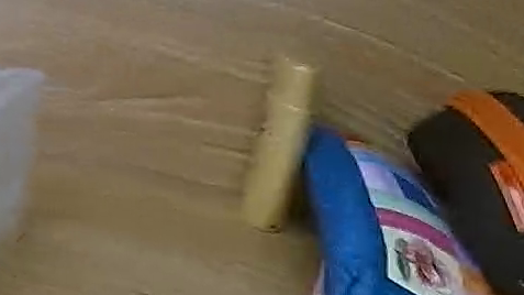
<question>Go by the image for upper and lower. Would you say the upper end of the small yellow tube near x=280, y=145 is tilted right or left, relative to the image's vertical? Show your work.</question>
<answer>Ends: upper x=297, y=60; lower x=259, y=230
Result: Right</answer>
